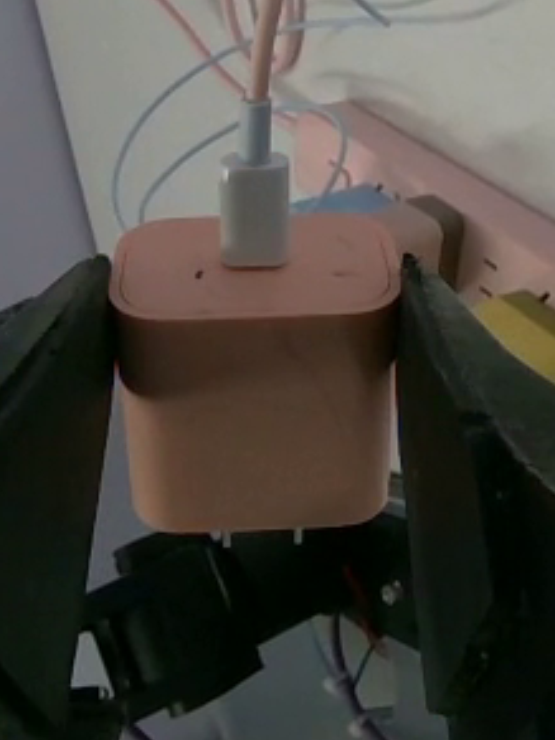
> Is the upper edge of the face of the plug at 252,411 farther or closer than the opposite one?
Closer
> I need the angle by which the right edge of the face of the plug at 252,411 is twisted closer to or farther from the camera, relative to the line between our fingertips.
Farther by 2°
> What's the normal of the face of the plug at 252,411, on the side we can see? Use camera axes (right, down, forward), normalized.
(0.01, 0.63, -0.77)
